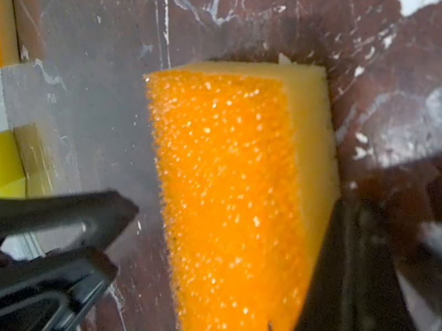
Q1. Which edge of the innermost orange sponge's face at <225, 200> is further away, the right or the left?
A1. the left edge

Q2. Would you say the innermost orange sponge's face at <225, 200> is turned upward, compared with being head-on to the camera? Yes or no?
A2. no

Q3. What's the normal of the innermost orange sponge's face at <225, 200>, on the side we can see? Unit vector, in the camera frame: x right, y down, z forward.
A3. x=-0.82, y=0.29, z=-0.49

